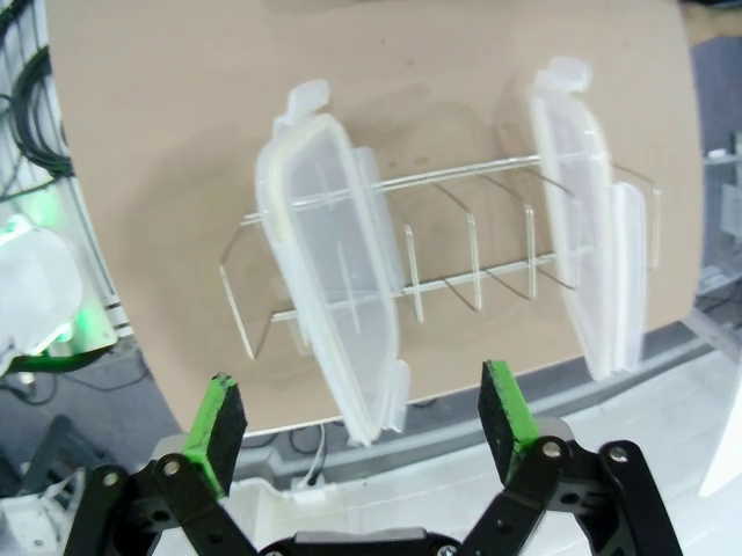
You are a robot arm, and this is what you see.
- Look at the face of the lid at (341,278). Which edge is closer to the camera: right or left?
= Left
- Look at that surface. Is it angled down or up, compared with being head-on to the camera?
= Up
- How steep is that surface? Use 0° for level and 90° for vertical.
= 78 deg
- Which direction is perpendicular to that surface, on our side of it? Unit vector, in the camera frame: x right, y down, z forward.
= (0.97, -0.17, -0.20)
